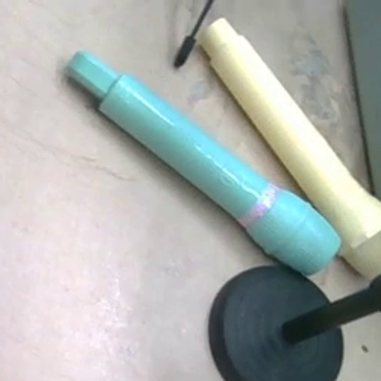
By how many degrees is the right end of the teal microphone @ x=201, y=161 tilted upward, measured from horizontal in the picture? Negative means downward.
-38
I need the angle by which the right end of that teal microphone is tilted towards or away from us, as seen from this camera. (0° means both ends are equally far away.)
Away by 3°
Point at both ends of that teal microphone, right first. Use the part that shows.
x=329, y=263 and x=71, y=59
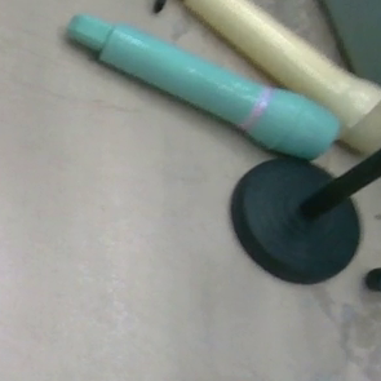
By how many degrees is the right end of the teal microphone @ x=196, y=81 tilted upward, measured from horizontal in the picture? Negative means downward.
-25
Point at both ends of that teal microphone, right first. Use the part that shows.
x=330, y=145 and x=70, y=22
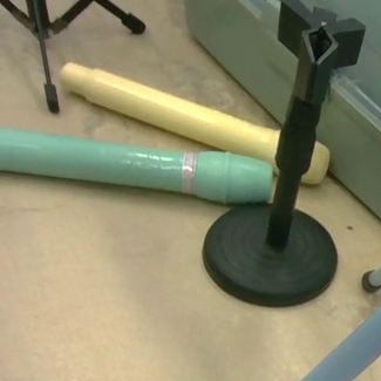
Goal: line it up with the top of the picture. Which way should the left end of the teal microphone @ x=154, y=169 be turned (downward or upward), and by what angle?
Turn it down by 8°
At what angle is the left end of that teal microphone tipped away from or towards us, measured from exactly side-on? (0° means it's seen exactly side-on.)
Away by 10°
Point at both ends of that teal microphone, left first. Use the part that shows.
x=0, y=146 and x=271, y=186
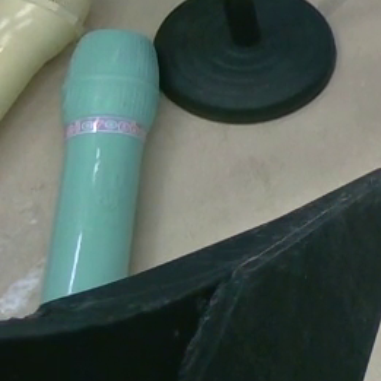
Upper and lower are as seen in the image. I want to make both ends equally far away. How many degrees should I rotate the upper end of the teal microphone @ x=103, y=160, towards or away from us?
Turn it towards us by 21°
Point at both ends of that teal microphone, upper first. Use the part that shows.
x=119, y=30 and x=86, y=297
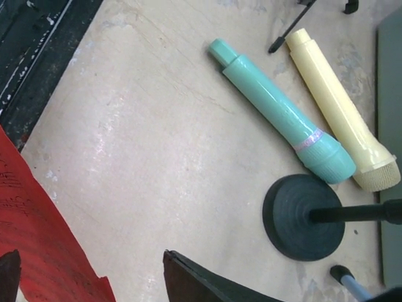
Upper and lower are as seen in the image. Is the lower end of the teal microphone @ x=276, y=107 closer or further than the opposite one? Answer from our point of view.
Further
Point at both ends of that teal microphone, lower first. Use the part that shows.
x=346, y=179 and x=212, y=42
